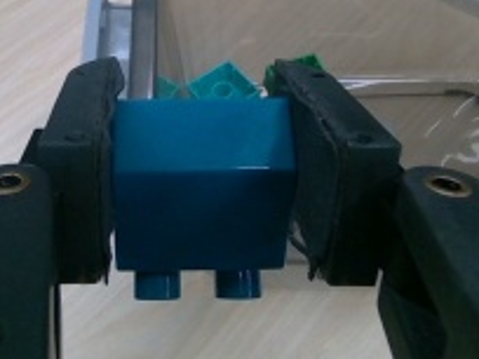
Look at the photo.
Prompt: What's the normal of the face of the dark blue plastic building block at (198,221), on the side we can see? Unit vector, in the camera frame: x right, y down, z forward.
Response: (0.16, 0.54, -0.83)

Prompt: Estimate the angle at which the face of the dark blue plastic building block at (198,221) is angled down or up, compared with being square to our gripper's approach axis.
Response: 4 degrees down

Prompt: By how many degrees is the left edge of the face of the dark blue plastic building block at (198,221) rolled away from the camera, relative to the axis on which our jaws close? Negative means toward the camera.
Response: -1

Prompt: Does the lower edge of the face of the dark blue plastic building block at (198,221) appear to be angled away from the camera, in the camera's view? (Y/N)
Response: Y

